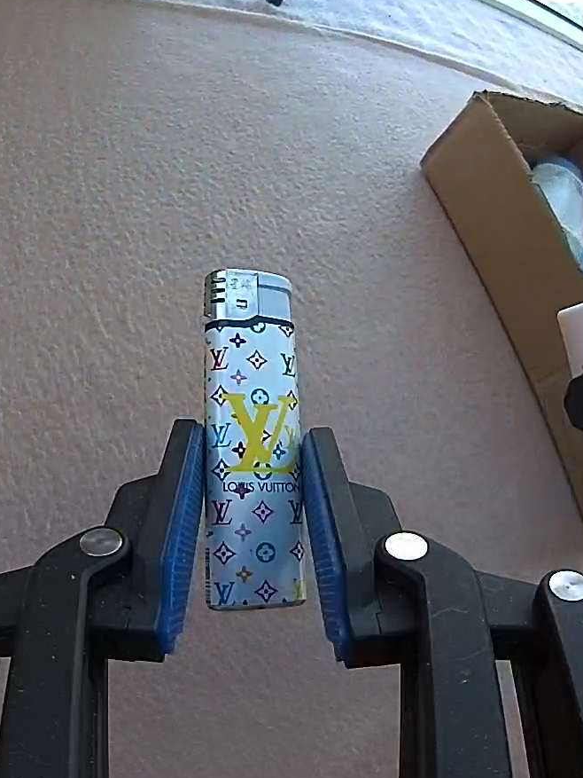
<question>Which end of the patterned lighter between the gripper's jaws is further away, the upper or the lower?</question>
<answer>upper</answer>
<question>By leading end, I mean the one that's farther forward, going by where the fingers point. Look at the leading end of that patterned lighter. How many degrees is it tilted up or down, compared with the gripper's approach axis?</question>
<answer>up by 44 degrees</answer>
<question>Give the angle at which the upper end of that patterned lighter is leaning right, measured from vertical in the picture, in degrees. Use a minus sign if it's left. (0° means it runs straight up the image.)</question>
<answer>0</answer>
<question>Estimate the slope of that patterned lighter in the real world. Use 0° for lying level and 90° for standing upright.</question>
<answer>0 degrees</answer>
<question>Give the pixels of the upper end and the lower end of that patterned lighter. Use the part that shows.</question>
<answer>(251, 269) and (252, 609)</answer>
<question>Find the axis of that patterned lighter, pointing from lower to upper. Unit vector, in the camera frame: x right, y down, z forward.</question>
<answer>x=-0.03, y=-0.94, z=0.35</answer>
